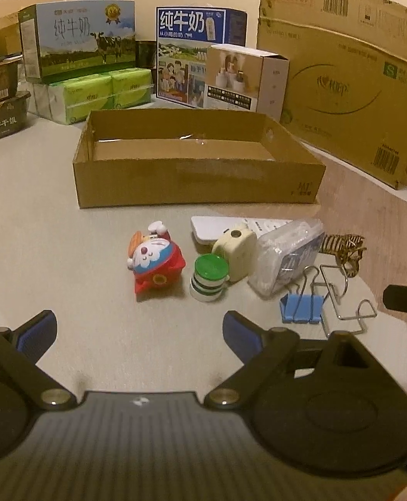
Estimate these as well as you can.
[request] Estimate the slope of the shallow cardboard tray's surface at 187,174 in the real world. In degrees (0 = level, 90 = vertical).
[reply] 89°
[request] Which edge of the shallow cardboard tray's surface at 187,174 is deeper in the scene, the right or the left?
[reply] The right edge
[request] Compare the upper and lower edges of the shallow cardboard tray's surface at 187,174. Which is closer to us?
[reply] The upper edge
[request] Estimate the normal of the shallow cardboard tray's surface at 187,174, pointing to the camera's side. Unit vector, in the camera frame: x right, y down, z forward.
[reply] [0.21, 0.72, -0.66]
